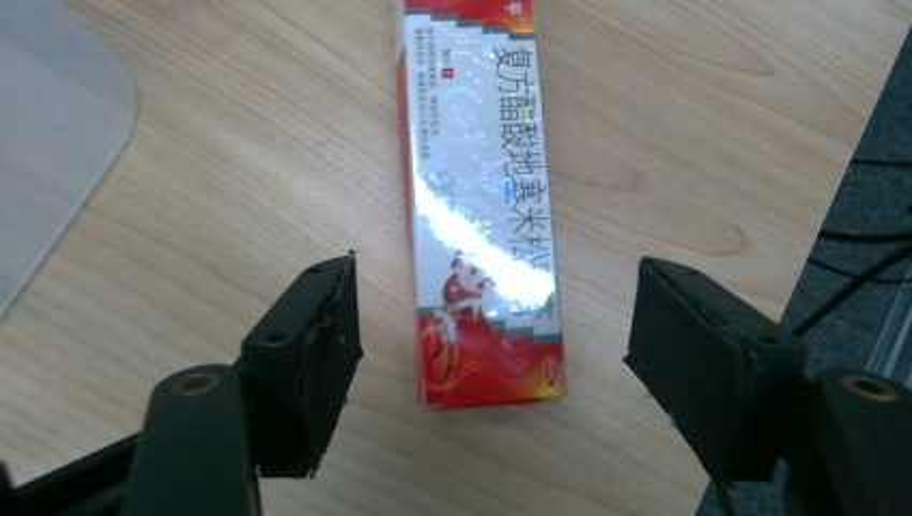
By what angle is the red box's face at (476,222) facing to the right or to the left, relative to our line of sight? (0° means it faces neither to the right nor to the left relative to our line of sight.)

To the right by 5 deg.

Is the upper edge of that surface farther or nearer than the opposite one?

Farther.

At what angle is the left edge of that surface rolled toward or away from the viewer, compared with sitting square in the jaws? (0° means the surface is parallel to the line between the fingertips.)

Toward the viewer by 2 deg.

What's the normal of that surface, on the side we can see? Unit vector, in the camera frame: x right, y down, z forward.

(0.04, -0.13, -0.99)

